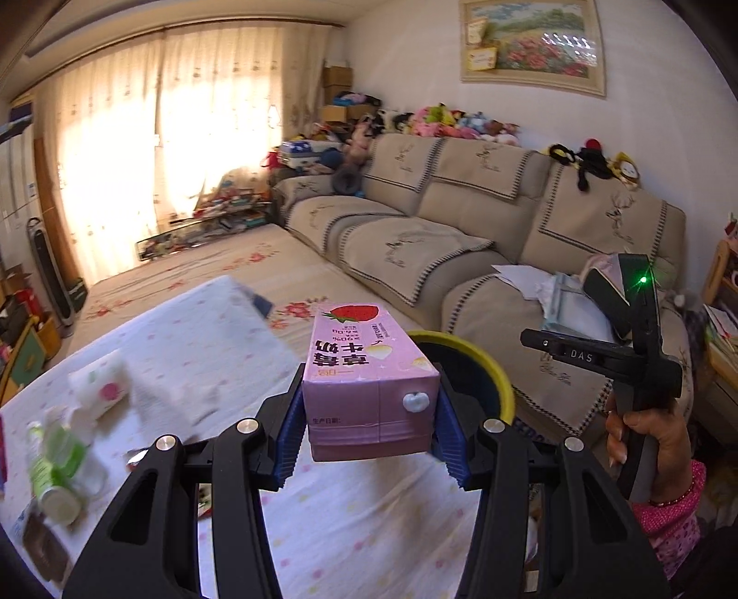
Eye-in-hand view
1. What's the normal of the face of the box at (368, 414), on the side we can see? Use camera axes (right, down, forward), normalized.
(0.06, 0.12, -0.99)
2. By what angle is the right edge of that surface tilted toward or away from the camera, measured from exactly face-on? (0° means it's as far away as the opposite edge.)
4° away
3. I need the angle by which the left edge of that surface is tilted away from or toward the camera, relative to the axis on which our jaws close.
2° toward
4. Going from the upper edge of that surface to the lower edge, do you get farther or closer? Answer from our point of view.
farther
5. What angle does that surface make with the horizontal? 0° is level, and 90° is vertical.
61°
